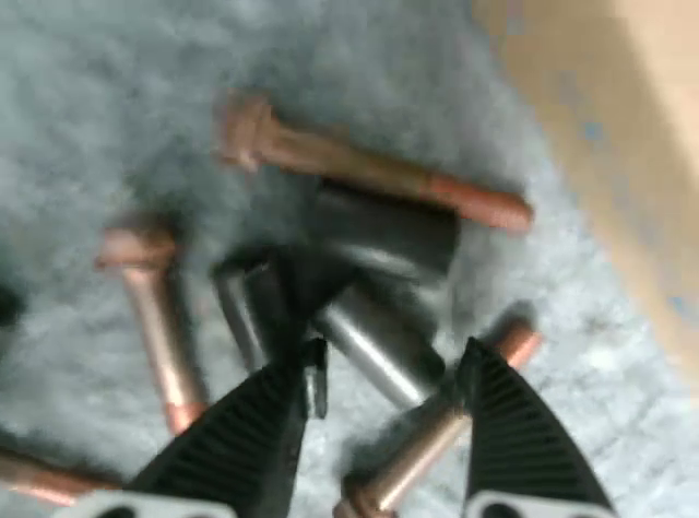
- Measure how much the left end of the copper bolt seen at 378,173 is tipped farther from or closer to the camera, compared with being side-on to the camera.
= 11° closer to the camera.
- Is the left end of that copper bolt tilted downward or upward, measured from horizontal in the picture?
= Upward.
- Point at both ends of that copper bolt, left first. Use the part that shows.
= 222,126 and 532,219
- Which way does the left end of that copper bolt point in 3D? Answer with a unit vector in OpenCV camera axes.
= x=-0.96, y=-0.25, z=-0.16
